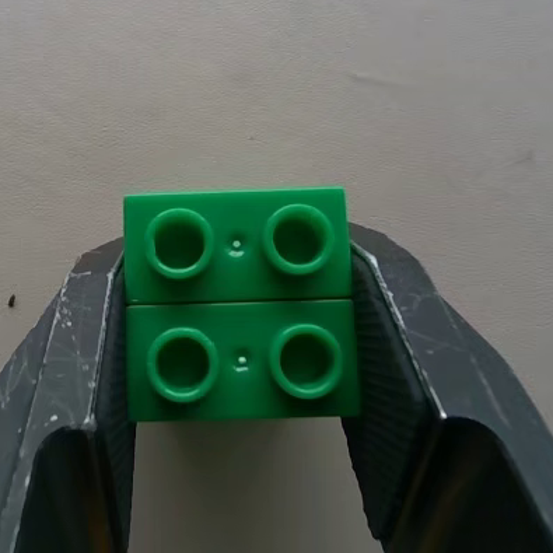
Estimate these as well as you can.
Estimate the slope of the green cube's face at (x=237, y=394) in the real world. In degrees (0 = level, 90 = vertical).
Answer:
2 degrees
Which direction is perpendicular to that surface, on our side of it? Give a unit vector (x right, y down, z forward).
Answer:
(0.13, -0.09, -0.99)
